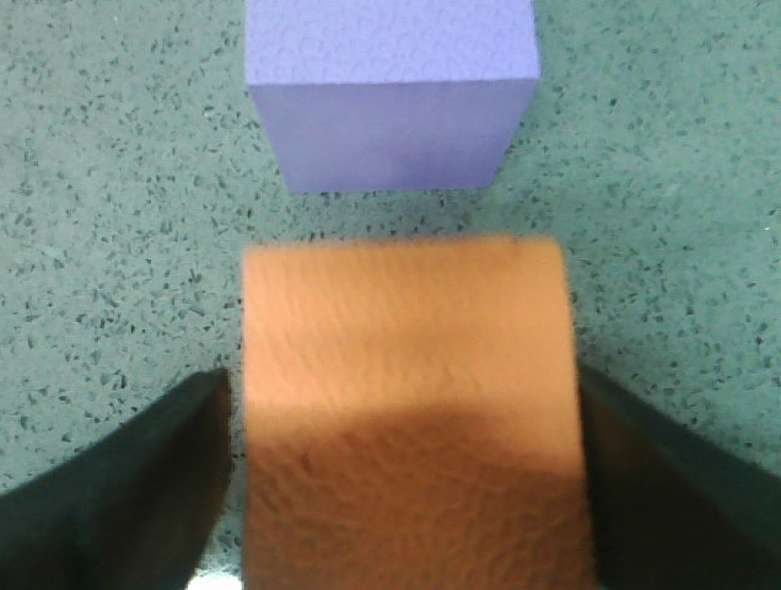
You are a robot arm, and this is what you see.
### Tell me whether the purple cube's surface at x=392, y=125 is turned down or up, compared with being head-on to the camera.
down

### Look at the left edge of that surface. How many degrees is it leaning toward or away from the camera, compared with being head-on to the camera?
3° toward the camera

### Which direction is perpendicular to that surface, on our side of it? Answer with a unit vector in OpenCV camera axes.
[0.02, 0.97, -0.22]

